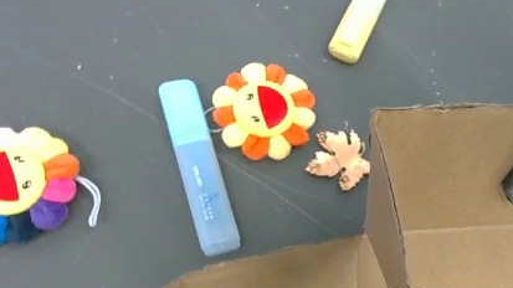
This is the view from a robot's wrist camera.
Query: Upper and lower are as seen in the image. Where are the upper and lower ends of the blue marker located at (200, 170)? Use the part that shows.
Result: (174, 81) and (223, 252)
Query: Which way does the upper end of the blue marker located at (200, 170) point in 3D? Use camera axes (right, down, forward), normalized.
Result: x=-0.25, y=-0.87, z=0.42
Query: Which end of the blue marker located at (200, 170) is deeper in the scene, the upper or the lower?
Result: upper
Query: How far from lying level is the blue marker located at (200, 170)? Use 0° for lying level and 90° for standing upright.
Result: 2°
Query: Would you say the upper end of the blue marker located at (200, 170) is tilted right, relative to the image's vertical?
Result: nope
